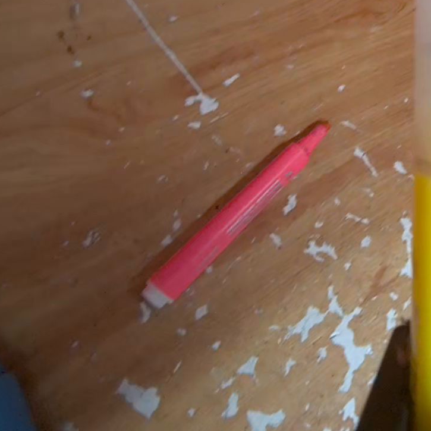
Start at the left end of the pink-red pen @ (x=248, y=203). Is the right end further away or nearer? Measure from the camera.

further away

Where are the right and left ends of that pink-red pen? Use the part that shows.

(x=328, y=124) and (x=148, y=303)

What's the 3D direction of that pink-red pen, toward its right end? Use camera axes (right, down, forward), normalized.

(0.71, -0.70, 0.09)

